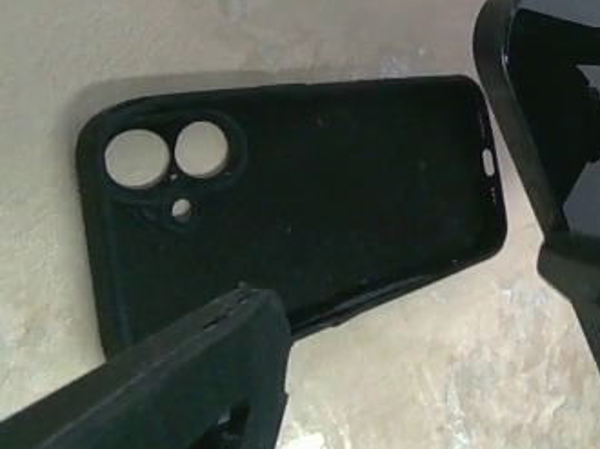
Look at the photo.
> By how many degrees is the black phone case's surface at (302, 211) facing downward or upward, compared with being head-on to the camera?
5 degrees up.
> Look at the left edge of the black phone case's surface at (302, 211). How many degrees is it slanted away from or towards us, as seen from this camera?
35 degrees towards.
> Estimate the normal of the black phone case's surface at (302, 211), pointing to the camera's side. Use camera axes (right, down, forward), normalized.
x=0.56, y=-0.07, z=-0.82
